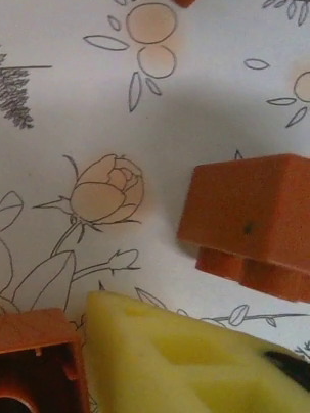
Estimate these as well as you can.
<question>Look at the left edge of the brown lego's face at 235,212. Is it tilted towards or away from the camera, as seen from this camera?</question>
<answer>away</answer>
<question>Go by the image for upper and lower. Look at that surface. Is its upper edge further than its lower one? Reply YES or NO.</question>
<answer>YES</answer>
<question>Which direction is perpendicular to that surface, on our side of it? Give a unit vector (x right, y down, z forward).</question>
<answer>(-0.88, -0.28, -0.39)</answer>
